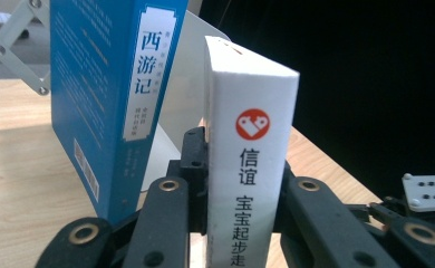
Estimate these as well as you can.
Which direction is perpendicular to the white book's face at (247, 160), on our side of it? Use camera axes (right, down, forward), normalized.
[0.03, 0.38, -0.92]
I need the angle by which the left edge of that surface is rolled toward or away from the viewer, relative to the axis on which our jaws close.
away by 2°
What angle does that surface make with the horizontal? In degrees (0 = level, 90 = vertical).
77°
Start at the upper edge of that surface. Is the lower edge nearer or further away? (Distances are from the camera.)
further away
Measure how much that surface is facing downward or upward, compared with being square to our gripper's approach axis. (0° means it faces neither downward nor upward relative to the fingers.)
down by 4°
